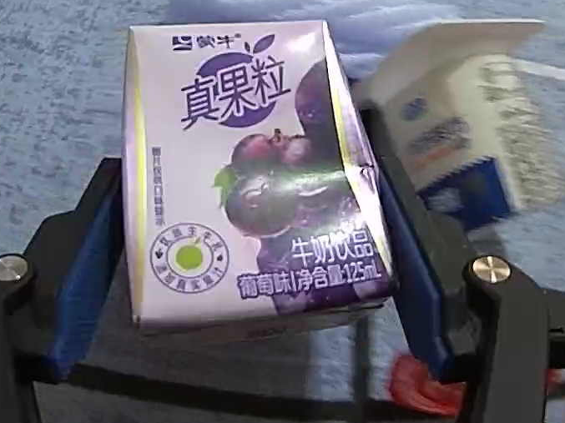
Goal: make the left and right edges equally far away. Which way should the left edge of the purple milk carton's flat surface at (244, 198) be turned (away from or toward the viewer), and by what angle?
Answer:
Turn it away from the viewer by 5 degrees
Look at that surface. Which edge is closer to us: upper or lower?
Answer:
The lower edge
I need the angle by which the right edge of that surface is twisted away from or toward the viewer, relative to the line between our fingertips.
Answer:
Away from the viewer by 5 degrees
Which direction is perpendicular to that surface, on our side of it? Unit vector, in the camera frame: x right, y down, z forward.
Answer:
x=0.15, y=-0.34, z=-0.93
